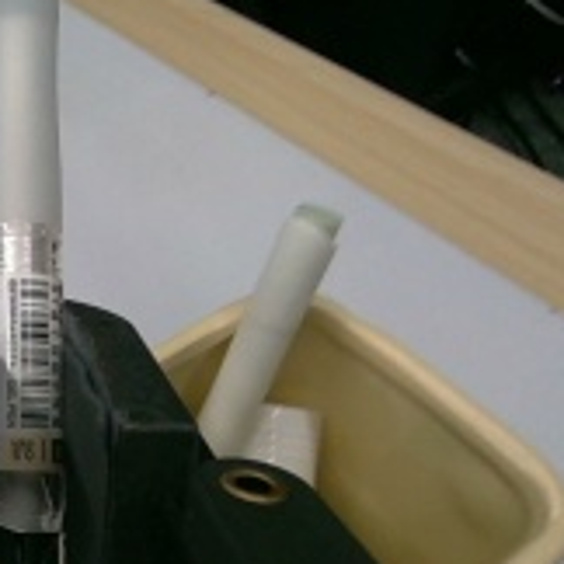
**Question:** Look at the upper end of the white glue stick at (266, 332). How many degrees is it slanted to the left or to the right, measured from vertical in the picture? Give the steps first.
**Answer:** Ends: upper (326, 209); lower (209, 450)
Result: To the right by 26°

